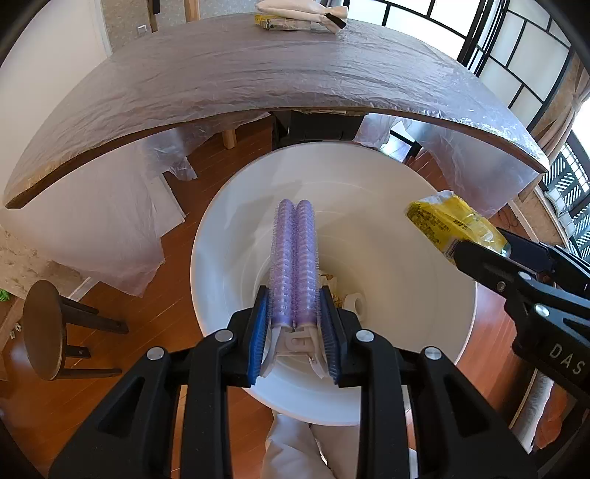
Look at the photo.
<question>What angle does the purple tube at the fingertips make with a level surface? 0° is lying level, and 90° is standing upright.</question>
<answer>14 deg</answer>
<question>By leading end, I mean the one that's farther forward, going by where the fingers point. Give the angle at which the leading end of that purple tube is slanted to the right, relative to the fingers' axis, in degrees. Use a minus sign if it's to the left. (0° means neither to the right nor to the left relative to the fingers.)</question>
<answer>2</answer>
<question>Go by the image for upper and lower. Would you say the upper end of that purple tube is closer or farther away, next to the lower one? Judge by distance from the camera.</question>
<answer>Farther away</answer>
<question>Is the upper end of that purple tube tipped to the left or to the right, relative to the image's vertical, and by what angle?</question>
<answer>Left by 1 deg</answer>
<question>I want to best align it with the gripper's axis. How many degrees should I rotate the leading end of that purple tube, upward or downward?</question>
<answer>Turn it down by 36 deg</answer>
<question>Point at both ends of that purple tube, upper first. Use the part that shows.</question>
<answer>(305,199) and (306,327)</answer>
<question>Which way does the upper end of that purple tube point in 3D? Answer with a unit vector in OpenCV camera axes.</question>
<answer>x=0.02, y=-0.78, z=0.63</answer>
